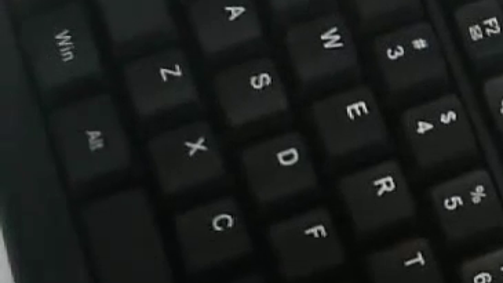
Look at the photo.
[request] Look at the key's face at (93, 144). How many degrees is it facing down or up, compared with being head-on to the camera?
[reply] up by 17°
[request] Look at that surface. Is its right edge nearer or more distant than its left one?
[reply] nearer
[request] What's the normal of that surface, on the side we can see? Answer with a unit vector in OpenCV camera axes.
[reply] [-0.27, -0.29, -0.92]
